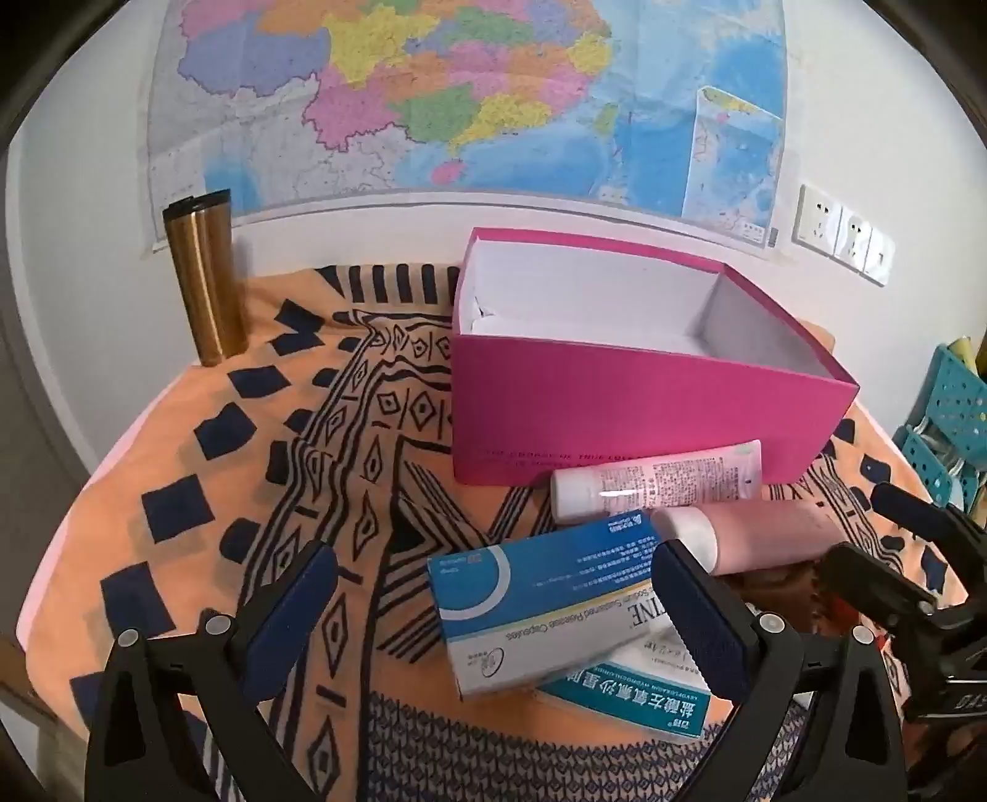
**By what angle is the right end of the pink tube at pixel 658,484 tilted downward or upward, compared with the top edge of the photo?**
9° up

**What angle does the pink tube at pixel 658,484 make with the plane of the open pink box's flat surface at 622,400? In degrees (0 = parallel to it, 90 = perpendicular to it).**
5°

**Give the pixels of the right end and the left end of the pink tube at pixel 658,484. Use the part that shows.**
763,466 and 551,499

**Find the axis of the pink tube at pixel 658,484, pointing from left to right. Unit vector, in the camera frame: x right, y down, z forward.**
(1.00, -0.09, 0.04)

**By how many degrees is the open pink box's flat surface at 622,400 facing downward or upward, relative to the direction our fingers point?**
28° down

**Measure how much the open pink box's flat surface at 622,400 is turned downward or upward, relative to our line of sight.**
40° down

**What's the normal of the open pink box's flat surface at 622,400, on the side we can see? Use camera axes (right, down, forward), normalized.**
(-0.01, 0.62, -0.78)

